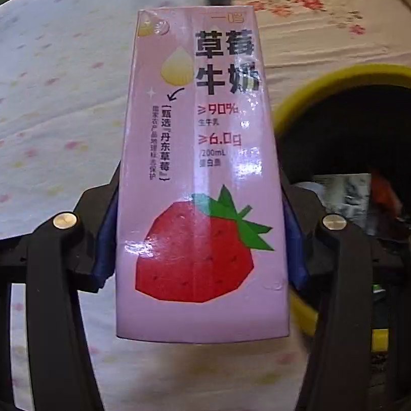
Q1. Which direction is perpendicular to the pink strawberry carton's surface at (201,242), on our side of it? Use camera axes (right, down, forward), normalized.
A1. x=-0.01, y=-0.26, z=-0.97

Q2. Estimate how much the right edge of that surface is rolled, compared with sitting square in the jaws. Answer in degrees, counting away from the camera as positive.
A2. -2

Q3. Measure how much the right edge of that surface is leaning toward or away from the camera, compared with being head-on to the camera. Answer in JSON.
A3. {"direction": "toward", "degrees": 1}

